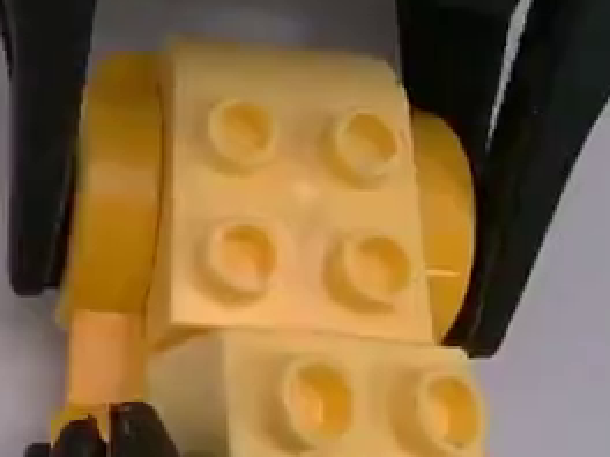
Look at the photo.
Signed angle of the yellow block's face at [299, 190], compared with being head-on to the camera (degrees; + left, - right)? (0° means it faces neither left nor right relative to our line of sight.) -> -20
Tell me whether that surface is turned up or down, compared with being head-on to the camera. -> up
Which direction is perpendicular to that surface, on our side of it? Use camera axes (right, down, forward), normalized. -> (0.33, -0.31, -0.89)
